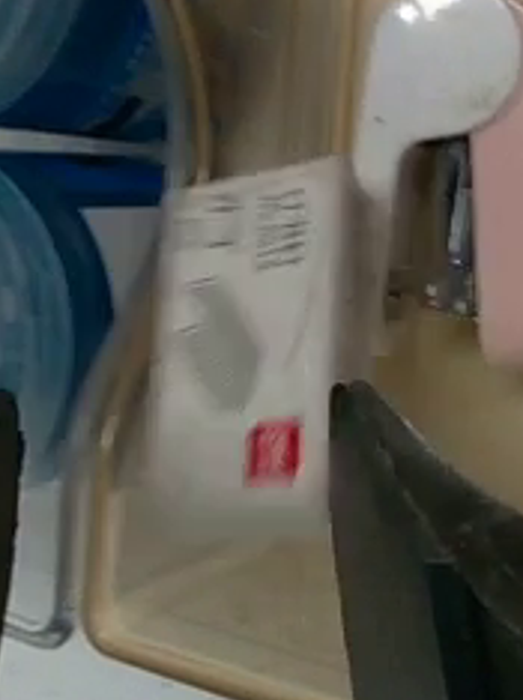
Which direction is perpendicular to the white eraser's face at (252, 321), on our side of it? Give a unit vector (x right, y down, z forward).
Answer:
[-0.41, -0.13, -0.90]
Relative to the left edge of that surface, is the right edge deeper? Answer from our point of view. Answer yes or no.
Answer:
no
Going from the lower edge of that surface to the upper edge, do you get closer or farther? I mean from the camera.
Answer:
farther
